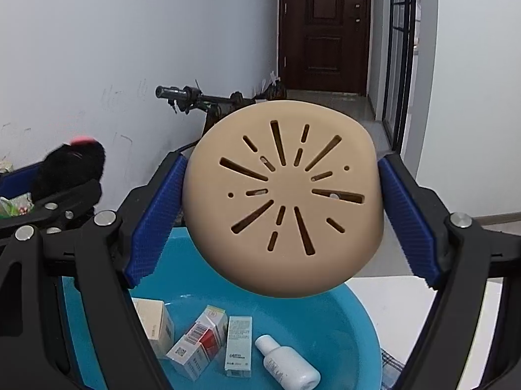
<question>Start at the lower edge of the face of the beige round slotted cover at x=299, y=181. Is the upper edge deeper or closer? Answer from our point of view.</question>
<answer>Deeper.</answer>
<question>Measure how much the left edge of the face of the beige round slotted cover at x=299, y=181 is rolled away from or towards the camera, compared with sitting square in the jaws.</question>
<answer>1° towards.</answer>
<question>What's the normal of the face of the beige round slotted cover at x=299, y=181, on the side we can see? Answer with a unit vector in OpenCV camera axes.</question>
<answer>x=-0.03, y=-0.29, z=-0.96</answer>
